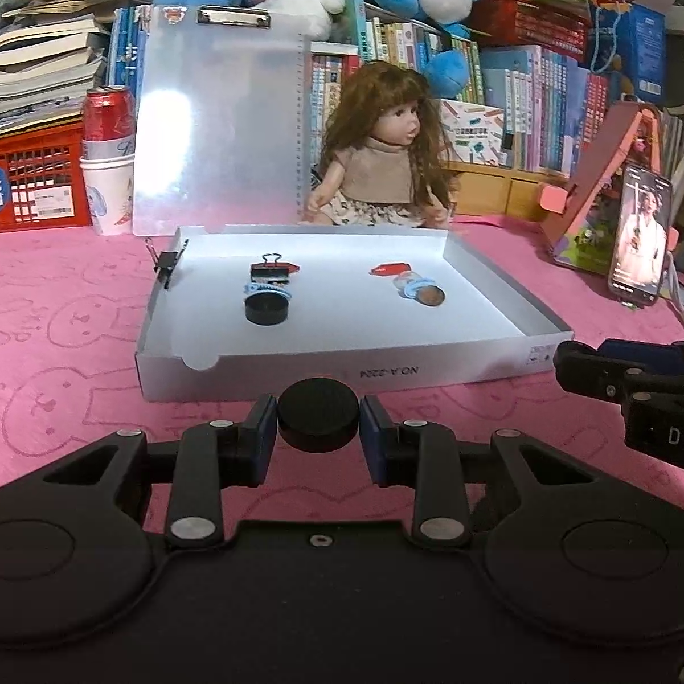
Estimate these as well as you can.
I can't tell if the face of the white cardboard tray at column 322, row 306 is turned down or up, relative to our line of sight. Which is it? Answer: Up
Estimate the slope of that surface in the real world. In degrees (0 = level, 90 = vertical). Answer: 2°
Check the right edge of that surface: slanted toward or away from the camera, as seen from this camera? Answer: Away
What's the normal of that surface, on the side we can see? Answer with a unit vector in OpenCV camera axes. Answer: x=0.12, y=-0.81, z=-0.57
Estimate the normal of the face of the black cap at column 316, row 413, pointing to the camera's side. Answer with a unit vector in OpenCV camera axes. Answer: x=0.02, y=-0.79, z=-0.61
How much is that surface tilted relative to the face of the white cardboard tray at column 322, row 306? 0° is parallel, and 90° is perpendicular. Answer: 6°
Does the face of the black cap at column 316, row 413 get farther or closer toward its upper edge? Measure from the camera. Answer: Farther
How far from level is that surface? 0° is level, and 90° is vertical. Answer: 6°
